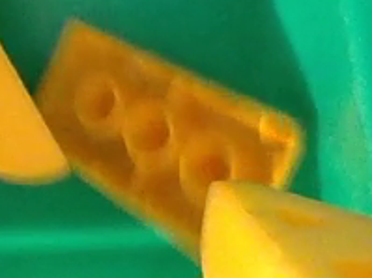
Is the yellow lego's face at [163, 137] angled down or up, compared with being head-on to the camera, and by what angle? 2° up
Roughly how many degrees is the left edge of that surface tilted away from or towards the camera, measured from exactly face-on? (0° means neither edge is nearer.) 16° away
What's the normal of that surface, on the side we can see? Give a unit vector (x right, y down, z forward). (-0.25, -0.02, -0.97)
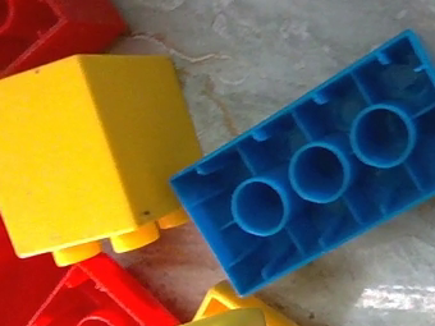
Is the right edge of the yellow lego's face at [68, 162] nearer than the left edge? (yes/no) Yes
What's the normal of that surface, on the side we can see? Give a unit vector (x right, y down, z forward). (-0.47, 0.20, -0.86)
